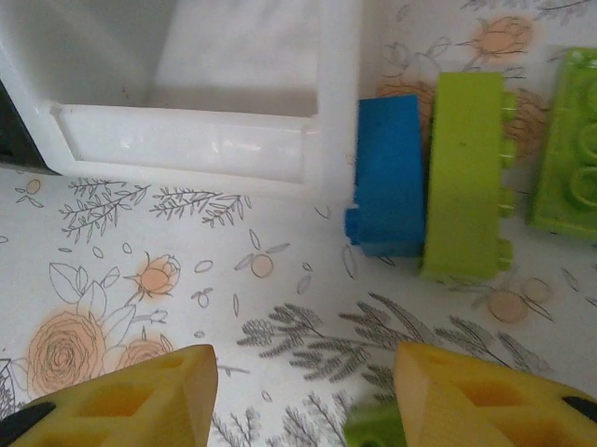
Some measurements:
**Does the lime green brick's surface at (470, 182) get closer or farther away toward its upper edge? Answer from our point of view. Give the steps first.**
Normal (right, down, forward): (-0.24, -0.24, -0.94)
Result: farther away

